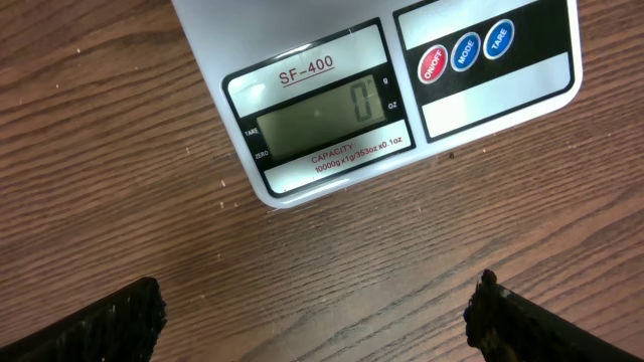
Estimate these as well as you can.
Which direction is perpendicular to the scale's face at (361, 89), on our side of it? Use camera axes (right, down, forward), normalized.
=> x=0.06, y=0.29, z=-0.95
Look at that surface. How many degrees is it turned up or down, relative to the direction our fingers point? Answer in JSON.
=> {"direction": "up", "degrees": 9}
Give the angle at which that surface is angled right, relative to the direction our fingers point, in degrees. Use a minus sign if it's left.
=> 4
